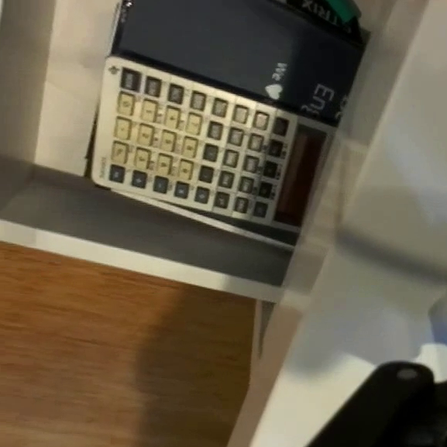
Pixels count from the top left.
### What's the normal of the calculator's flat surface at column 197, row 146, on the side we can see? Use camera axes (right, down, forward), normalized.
[-0.09, 0.42, -0.90]

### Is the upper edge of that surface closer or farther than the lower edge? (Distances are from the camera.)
closer

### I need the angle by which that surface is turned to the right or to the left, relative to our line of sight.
left by 8°

